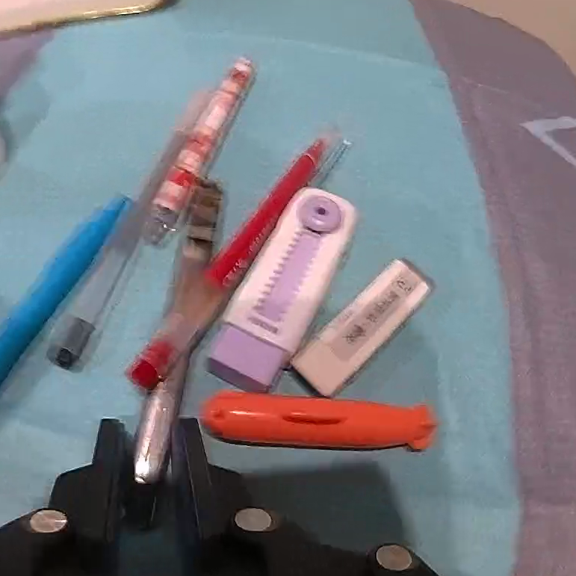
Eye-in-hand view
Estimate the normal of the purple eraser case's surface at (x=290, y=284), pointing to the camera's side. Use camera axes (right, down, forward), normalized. x=0.13, y=-0.55, z=-0.83
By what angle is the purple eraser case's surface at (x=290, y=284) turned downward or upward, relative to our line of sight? 34 deg upward
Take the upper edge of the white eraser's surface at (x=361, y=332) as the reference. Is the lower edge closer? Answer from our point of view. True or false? true
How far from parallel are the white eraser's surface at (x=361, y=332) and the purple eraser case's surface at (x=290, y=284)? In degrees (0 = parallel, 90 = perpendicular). 2 deg
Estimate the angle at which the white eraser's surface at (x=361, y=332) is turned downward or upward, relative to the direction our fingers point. 43 deg upward
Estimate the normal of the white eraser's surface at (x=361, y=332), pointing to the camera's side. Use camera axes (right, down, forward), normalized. x=0.13, y=-0.52, z=-0.84
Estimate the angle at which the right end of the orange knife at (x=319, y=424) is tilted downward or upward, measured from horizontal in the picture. 3 deg downward
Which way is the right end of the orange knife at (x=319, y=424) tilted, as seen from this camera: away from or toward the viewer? away from the viewer
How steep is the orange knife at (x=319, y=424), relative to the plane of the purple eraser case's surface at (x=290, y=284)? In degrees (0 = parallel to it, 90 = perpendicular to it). 3 deg
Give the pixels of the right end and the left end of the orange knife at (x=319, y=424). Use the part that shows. (x=437, y=428) and (x=199, y=415)
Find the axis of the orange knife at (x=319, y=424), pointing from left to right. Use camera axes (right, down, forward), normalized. x=0.98, y=0.08, z=0.16
